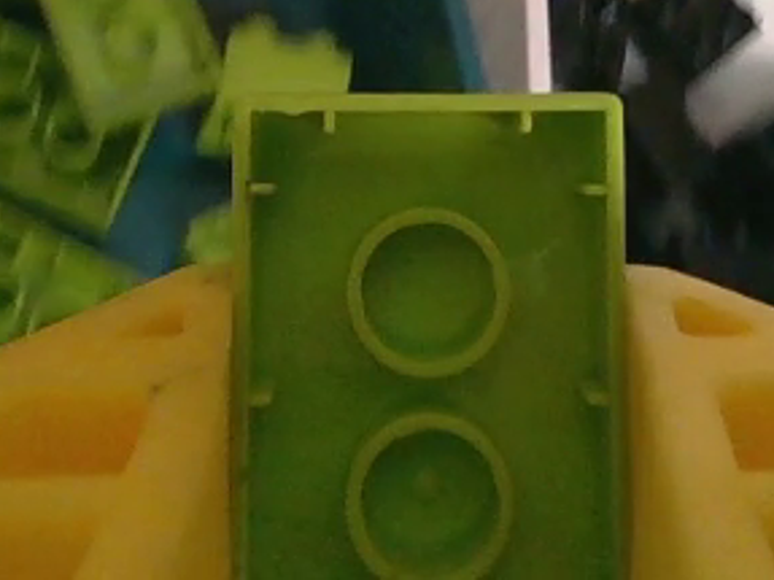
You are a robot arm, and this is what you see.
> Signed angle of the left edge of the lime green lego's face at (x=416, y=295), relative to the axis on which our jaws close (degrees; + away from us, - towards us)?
-1
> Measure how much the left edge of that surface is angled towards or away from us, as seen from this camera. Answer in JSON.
{"direction": "towards", "degrees": 2}
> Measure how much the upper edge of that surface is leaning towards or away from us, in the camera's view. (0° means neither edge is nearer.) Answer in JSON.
{"direction": "towards", "degrees": 5}
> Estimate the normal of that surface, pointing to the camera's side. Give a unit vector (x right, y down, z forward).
[0.00, 0.08, -1.00]
